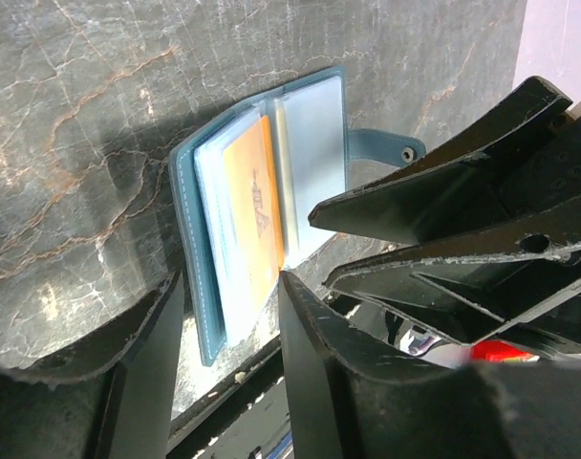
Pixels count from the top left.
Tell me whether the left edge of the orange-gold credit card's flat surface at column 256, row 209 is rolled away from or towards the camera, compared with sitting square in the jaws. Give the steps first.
Normal (right, down, forward): (0.94, 0.08, -0.32)
Line between the fingertips: (0.99, 0.00, 0.14)
Result: Towards.
